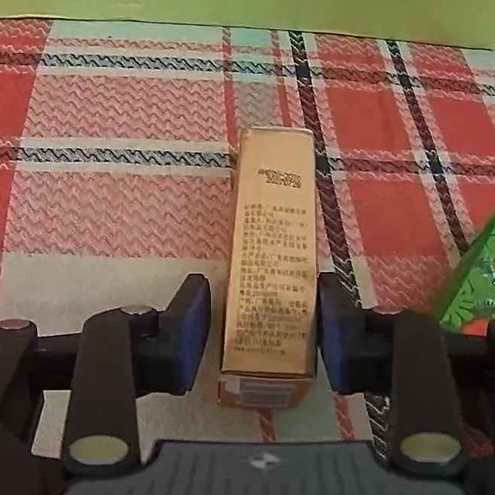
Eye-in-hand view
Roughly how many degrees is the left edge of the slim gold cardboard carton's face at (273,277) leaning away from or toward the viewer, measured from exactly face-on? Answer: 5 degrees toward.
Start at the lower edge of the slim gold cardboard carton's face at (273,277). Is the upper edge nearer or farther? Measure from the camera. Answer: Farther.
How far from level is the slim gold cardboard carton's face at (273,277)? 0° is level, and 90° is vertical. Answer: 7 degrees.
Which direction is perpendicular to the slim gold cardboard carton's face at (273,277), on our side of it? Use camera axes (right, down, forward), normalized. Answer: x=0.04, y=-0.49, z=-0.87
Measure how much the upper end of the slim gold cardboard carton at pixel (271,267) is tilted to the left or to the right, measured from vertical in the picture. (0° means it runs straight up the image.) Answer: 1 degree right.
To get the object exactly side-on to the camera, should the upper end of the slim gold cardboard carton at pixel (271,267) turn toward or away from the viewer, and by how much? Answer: Turn it 30 degrees toward the viewer.
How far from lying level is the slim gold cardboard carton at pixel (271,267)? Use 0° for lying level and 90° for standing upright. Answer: 0 degrees.
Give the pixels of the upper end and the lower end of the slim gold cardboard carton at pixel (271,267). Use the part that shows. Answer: (273,126) and (268,408)
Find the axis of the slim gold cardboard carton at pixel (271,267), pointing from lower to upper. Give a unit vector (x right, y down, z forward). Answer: x=0.04, y=-0.87, z=0.49
